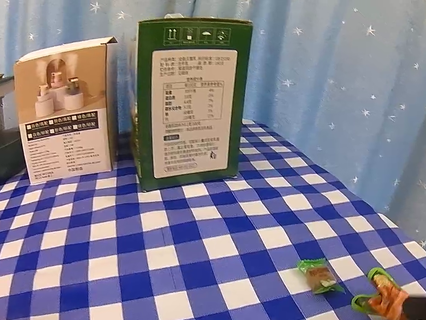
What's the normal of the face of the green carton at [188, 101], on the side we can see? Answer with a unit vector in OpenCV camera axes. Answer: x=0.31, y=0.39, z=-0.87
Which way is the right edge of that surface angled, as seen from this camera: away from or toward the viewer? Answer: away from the viewer
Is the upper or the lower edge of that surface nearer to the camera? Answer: the upper edge
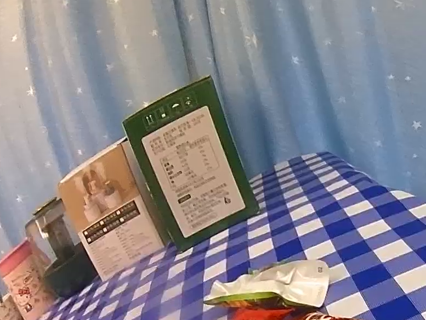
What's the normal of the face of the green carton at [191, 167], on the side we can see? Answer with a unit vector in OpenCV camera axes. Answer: x=-0.02, y=0.13, z=-0.99
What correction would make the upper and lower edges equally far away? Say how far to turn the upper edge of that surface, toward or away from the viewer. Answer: turn it 8 deg away from the viewer
